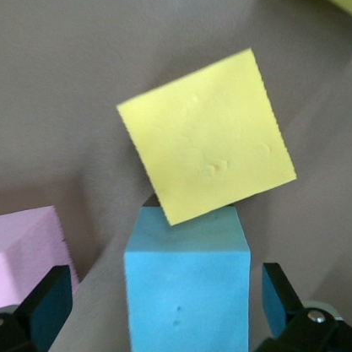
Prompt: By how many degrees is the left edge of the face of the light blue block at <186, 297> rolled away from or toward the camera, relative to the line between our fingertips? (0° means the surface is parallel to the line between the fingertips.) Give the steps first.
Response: Normal (right, down, forward): (-0.04, 0.29, -0.96)
Line between the fingertips: (1.00, -0.01, -0.03)
Result: 1° away from the camera.

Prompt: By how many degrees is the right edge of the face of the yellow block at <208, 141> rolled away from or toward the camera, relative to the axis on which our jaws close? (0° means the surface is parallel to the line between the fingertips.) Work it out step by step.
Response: Normal (right, down, forward): (-0.04, 0.28, -0.96)
Line between the fingertips: (1.00, -0.01, -0.03)
Result: 1° toward the camera.

